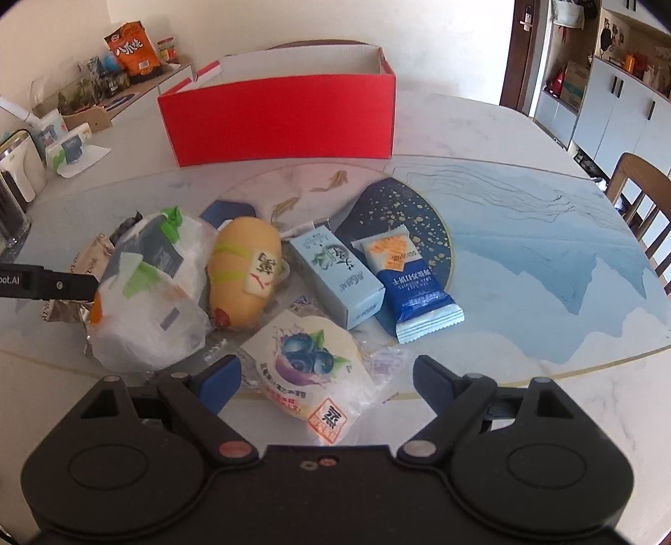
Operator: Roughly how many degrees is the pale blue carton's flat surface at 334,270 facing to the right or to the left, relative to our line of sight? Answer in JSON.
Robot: {"direction": "left", "degrees": 1}
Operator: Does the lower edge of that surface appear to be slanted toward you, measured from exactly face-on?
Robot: Yes.
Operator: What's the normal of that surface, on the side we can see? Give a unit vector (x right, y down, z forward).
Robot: [-0.02, -0.63, -0.78]
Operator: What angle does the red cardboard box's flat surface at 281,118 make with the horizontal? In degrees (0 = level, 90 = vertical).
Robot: 86 degrees.
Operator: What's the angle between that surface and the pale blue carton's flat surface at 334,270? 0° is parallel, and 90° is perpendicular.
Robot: 87 degrees.
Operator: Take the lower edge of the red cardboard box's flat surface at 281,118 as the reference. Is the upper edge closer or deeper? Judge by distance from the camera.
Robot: Closer.
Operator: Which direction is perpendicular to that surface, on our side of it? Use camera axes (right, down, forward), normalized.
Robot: [-0.06, 0.81, -0.58]
